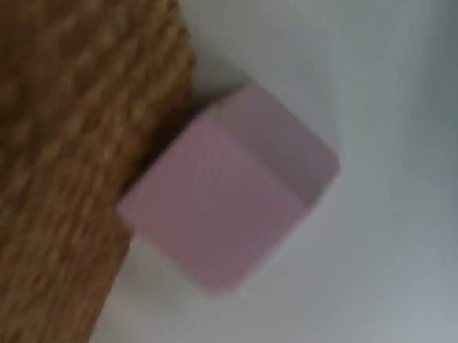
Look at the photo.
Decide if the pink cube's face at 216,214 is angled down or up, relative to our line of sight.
down

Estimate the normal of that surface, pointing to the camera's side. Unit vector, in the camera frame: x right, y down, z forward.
(-0.33, 0.23, -0.92)

